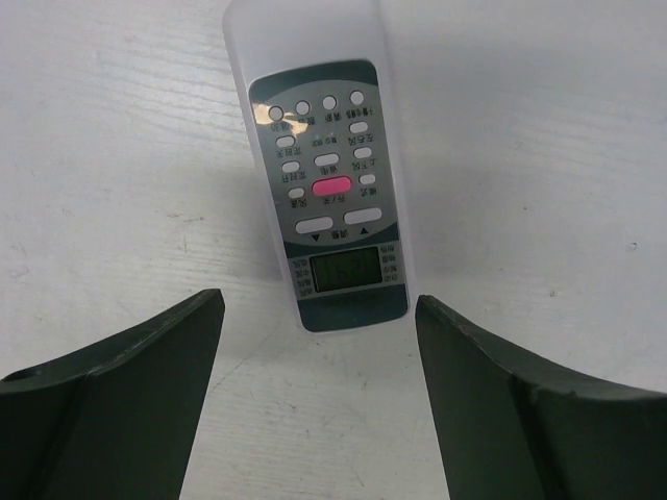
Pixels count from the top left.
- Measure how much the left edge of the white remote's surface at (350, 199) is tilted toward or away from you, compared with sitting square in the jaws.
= Toward by 2 degrees
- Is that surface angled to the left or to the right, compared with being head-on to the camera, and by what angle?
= Right by 3 degrees
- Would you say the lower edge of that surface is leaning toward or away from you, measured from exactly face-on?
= Away
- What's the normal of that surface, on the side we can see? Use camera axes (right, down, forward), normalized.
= x=0.02, y=0.26, z=-0.97
